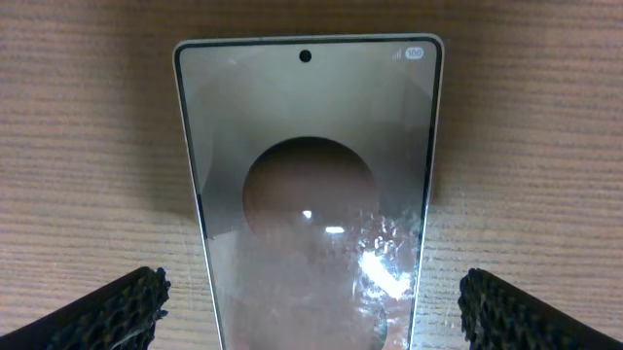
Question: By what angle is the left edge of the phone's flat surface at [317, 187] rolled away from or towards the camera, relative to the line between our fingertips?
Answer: 5° away

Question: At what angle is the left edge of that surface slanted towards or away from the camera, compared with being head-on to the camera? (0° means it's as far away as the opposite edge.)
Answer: 5° away

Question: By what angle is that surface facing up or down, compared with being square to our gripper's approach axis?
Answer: 5° up

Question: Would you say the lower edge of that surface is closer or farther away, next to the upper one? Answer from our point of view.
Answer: farther away

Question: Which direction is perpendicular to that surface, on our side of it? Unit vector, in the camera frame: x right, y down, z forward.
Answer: [-0.09, 0.36, -0.93]

